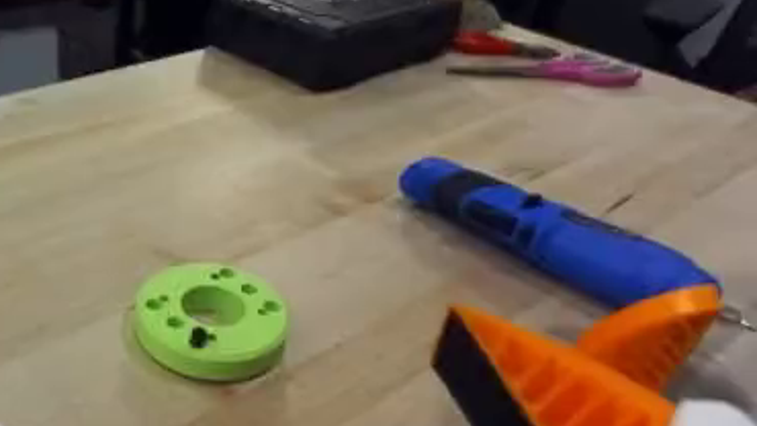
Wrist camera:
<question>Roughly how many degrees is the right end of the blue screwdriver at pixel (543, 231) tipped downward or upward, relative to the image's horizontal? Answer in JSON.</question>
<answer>{"direction": "down", "degrees": 25}</answer>
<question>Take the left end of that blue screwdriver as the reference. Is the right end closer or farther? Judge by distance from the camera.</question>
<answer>closer</answer>
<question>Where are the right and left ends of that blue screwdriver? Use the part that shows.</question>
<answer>(705, 306) and (405, 168)</answer>
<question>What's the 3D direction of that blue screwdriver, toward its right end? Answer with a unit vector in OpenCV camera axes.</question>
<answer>(0.78, 0.44, -0.45)</answer>
